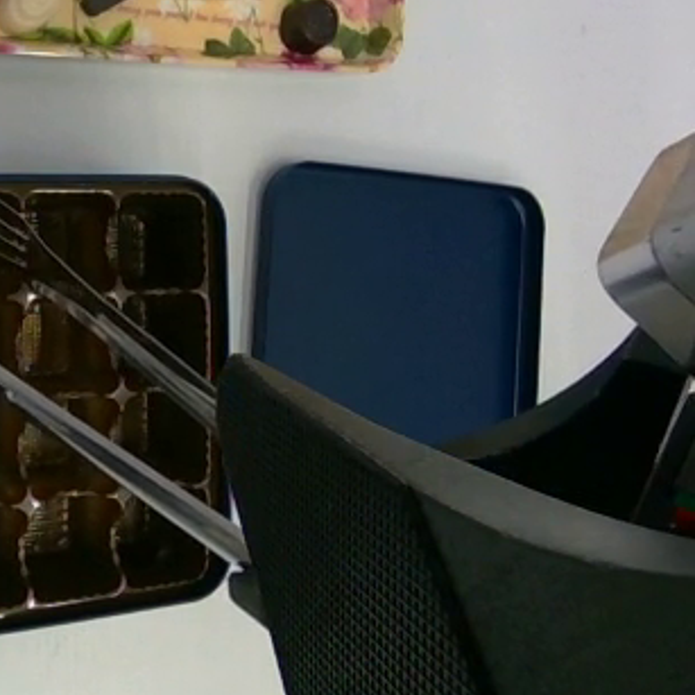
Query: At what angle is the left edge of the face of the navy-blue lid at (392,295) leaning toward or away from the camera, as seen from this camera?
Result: toward the camera by 43°
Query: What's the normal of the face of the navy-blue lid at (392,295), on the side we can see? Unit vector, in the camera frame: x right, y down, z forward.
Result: [0.65, 0.07, -0.75]
